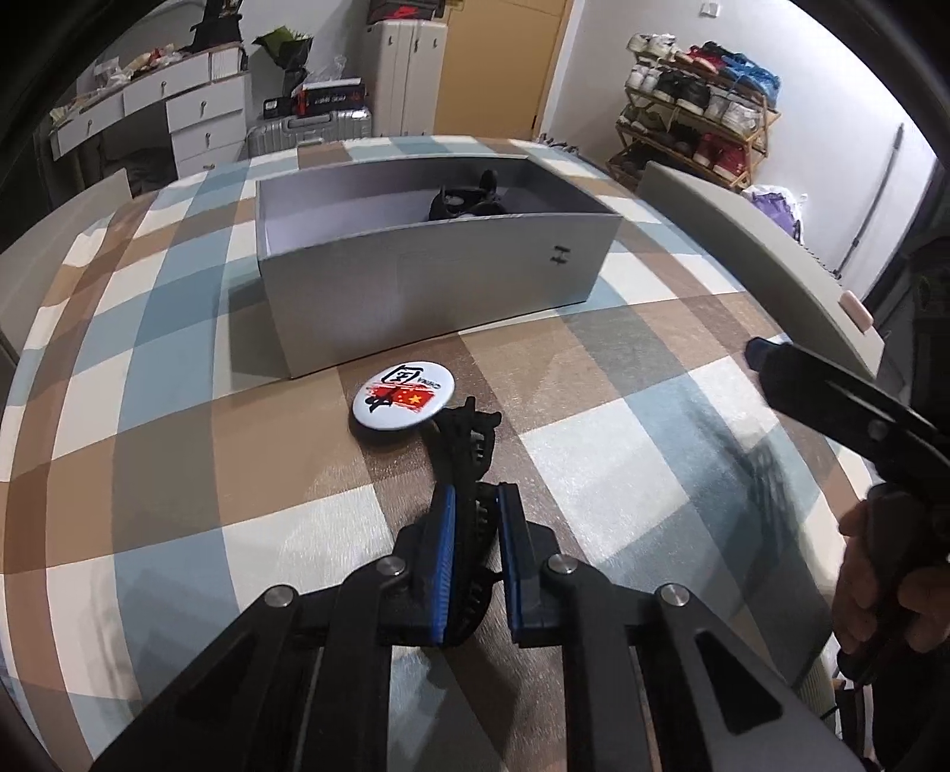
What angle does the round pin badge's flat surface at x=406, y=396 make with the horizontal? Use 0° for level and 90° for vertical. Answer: 13°
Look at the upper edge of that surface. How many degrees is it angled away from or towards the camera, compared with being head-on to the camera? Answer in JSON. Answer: {"direction": "away", "degrees": 42}
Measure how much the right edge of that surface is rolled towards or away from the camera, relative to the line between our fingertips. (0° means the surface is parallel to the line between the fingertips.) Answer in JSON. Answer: {"direction": "towards", "degrees": 4}
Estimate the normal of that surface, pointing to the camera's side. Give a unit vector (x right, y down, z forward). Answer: x=-0.05, y=-0.68, z=-0.73
